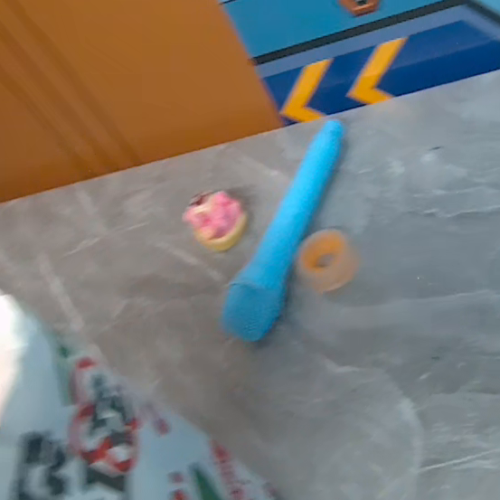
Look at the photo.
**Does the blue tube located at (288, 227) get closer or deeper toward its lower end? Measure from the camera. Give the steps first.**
Ends: lower (237, 337); upper (337, 120)
Axis, upper to lower (right, down, forward): (-0.39, 0.76, -0.52)
Result: Closer

